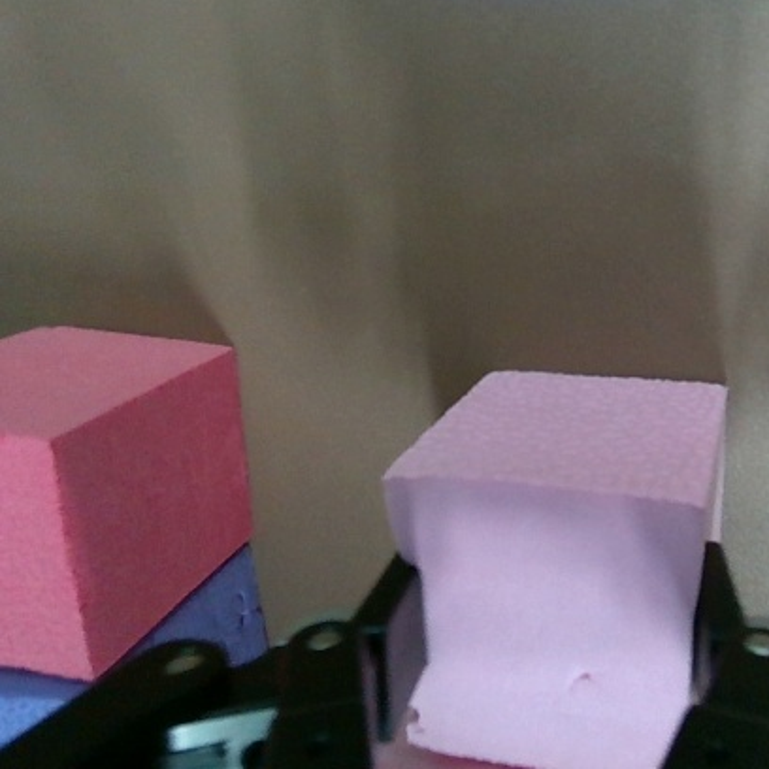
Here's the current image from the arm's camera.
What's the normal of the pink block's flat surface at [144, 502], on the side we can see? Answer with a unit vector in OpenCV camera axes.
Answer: (0.90, 0.12, -0.42)
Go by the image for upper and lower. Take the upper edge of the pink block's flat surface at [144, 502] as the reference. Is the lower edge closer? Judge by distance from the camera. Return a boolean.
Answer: false
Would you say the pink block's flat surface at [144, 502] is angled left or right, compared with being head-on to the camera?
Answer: right
